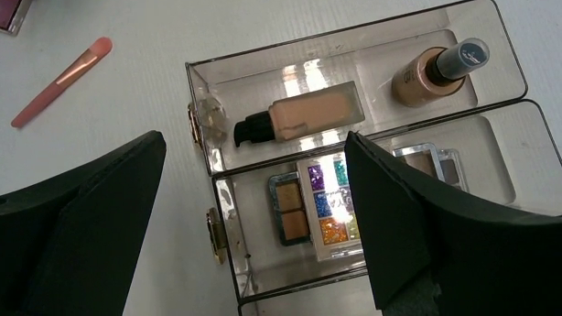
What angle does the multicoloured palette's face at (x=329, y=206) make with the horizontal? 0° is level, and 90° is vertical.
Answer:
0 deg
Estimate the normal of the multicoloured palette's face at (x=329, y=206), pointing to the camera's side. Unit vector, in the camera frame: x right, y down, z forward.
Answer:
x=0.00, y=-0.03, z=-1.00
